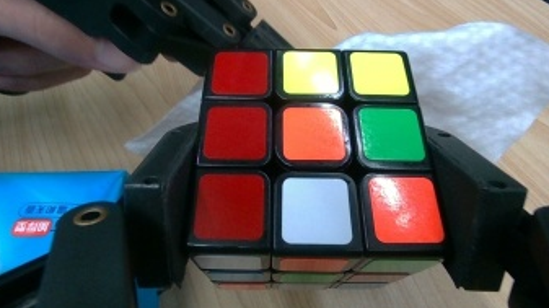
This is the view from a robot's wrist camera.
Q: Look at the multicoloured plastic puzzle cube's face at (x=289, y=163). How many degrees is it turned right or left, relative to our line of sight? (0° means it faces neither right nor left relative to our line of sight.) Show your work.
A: Normal (right, down, forward): [0.02, -0.46, -0.89]
Result: Right by 4 degrees.
